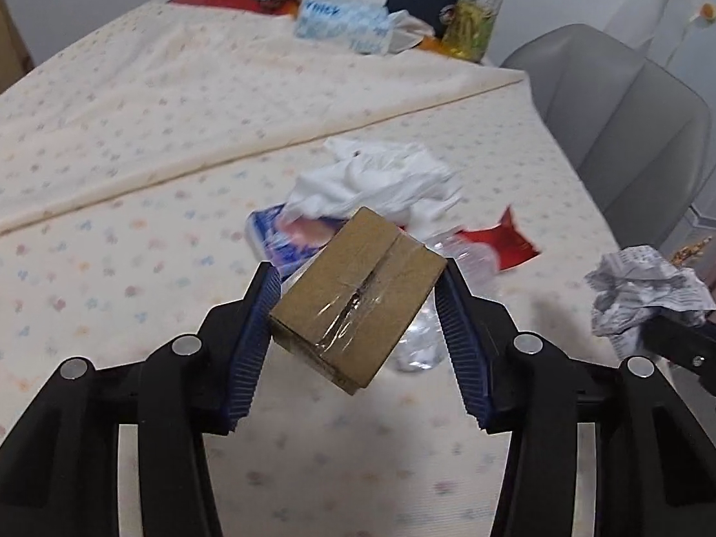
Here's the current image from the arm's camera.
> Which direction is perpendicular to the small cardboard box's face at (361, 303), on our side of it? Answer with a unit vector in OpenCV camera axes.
x=0.18, y=-0.38, z=-0.91
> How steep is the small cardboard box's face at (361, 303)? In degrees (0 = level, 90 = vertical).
17°
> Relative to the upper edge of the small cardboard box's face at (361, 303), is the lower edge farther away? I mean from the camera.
nope
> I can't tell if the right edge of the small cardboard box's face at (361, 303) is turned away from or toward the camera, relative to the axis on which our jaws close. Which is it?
away
